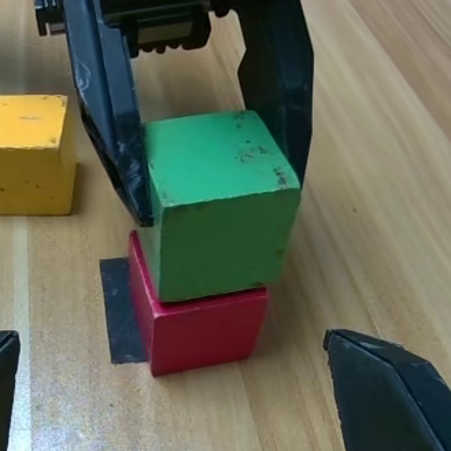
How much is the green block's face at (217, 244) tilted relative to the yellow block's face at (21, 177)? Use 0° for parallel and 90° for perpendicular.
9 deg

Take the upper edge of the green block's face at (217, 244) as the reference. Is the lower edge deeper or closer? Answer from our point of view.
deeper

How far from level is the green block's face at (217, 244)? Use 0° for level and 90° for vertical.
84 deg

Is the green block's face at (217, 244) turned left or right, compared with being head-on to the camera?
right

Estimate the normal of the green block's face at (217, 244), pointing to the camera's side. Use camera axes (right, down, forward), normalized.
[0.27, 0.64, -0.72]

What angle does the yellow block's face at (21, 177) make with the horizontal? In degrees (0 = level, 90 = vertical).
86 deg

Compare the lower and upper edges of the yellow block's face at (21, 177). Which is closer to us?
the upper edge

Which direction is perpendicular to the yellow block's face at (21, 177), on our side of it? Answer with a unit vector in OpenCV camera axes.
[0.13, 0.66, -0.74]

